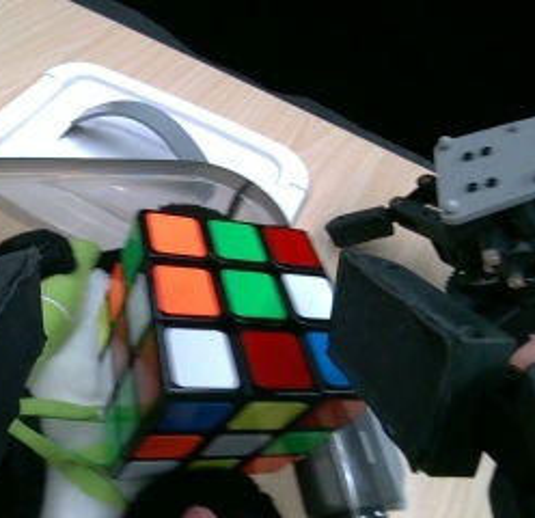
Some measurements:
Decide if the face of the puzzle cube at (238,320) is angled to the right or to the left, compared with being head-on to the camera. To the right
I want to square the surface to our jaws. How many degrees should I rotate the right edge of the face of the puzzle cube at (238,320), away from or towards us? Turn it towards us by 14 degrees
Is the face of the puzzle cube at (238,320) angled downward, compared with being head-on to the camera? No
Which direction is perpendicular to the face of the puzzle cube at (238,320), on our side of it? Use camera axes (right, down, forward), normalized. (0.42, -0.63, -0.66)
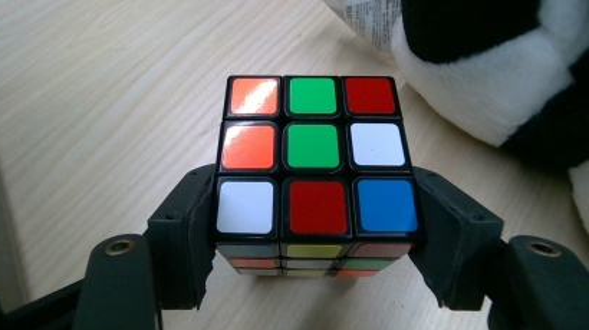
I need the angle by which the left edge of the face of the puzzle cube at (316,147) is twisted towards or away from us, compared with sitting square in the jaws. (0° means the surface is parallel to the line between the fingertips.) Away from us by 2 degrees
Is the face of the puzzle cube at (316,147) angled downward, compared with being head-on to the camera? No
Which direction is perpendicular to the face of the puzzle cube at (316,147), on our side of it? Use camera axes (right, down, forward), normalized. (-0.01, -0.44, -0.90)
